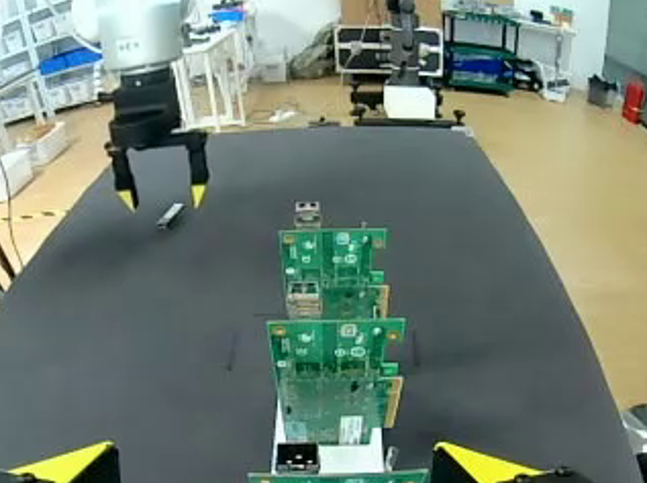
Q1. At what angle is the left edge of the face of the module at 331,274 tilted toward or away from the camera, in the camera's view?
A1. 2 deg toward

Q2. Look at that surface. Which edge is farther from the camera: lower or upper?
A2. lower

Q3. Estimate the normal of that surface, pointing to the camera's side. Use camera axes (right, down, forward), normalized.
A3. [0.01, 0.57, -0.82]

